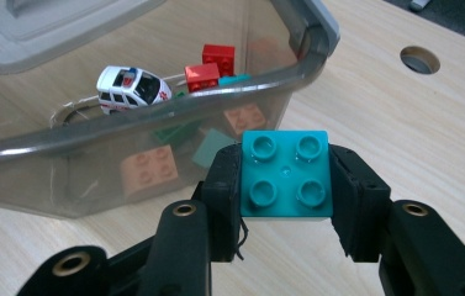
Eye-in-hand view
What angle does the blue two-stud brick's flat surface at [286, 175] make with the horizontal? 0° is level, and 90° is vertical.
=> 8 degrees
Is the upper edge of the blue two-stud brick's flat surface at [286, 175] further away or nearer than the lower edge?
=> further away
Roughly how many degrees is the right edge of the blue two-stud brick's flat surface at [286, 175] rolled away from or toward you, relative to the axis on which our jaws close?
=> toward me by 2 degrees
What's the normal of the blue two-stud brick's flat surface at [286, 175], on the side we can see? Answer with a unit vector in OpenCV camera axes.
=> x=-0.13, y=-0.38, z=-0.92
